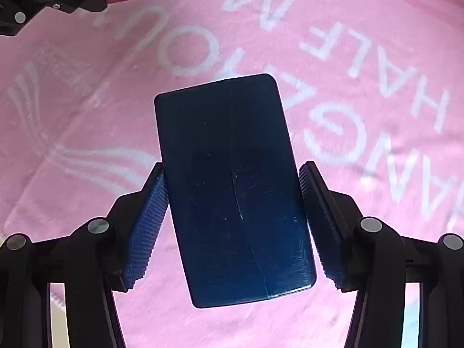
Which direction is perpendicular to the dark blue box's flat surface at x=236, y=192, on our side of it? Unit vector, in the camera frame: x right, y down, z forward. (-0.07, -0.05, -1.00)
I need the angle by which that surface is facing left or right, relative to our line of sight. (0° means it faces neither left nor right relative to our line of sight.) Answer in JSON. {"direction": "left", "degrees": 3}
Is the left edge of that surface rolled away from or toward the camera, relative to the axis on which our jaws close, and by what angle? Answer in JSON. {"direction": "away", "degrees": 4}
